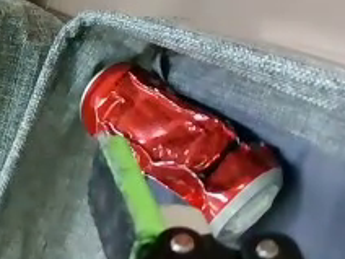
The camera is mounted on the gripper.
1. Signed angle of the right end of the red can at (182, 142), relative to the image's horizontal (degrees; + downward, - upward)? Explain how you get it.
Ends: right (268, 208); left (94, 76)
Result: 37
